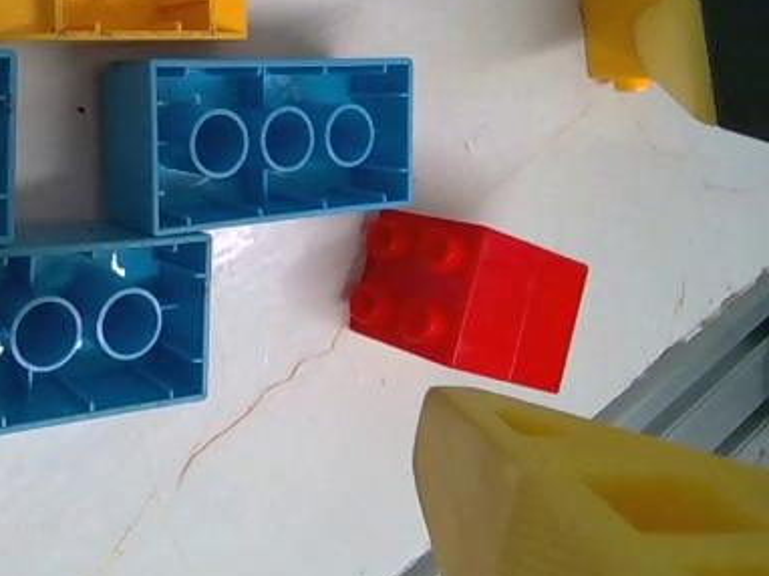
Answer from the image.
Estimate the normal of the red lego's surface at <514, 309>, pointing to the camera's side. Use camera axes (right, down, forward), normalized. (0.69, 0.21, -0.69)
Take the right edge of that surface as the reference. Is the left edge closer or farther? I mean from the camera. closer
